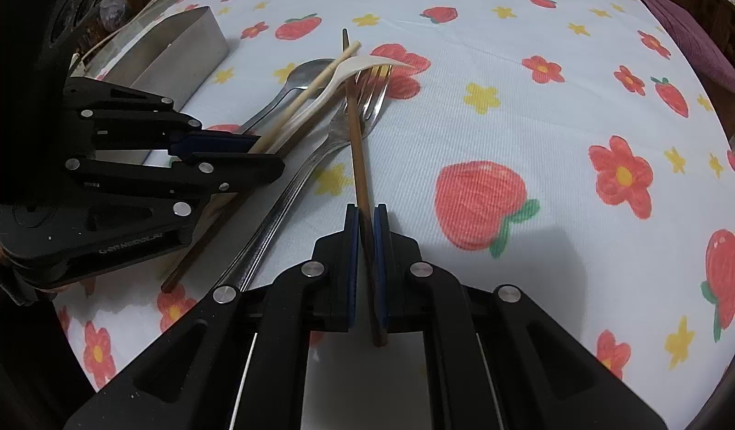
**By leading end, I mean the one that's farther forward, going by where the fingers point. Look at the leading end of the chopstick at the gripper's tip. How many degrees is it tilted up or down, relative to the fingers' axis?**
Up by 39 degrees.

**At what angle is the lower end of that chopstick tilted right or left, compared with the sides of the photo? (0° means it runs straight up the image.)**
Right by 6 degrees.

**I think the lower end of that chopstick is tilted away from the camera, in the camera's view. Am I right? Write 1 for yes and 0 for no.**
0

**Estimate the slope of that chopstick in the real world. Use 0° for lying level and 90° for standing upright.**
3 degrees.

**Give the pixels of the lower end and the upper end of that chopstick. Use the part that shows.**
(x=378, y=346) and (x=350, y=77)

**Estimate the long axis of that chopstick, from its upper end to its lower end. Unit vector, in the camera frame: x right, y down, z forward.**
(0.10, 0.92, -0.37)

